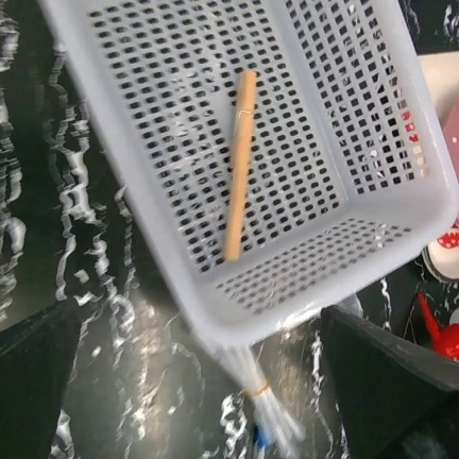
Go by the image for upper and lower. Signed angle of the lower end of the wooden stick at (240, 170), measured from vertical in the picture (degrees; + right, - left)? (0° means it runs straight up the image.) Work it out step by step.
Ends: lower (232, 261); upper (248, 70)
Result: -5
